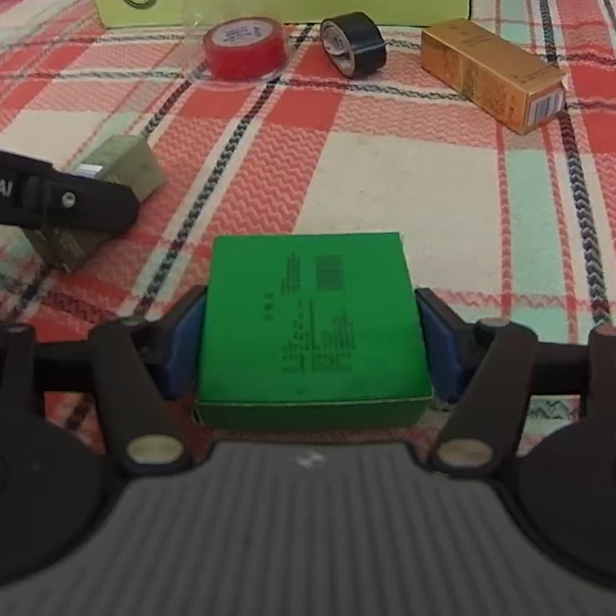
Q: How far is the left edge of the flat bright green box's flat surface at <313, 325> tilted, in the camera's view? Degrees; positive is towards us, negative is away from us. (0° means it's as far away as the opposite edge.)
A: 0
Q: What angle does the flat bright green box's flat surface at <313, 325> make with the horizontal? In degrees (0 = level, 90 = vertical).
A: 6 degrees
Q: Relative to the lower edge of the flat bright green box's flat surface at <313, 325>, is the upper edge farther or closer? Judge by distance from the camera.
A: farther
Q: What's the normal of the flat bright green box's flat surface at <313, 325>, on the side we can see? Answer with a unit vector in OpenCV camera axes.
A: [-0.01, -0.58, -0.81]
